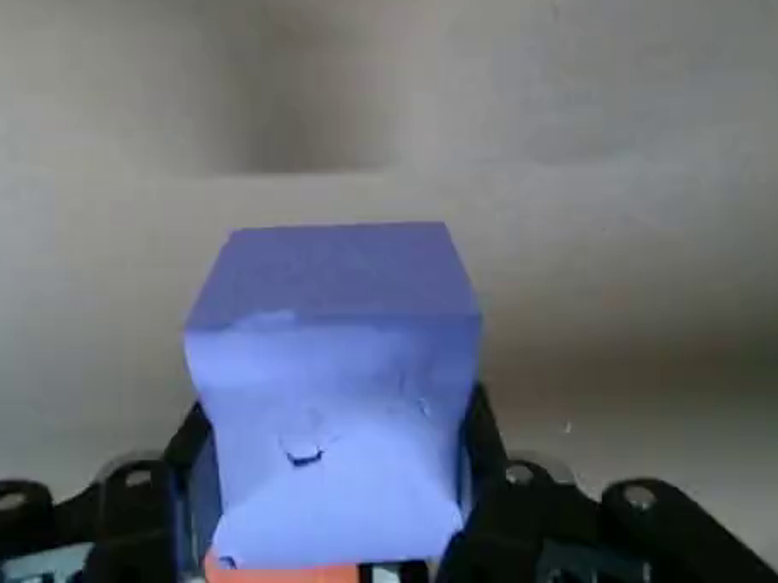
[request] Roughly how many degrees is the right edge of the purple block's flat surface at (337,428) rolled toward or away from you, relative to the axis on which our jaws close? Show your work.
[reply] Normal (right, down, forward): (0.06, 0.40, -0.91)
Line between the fingertips: (1.00, -0.01, 0.00)
Result: Away by 3°
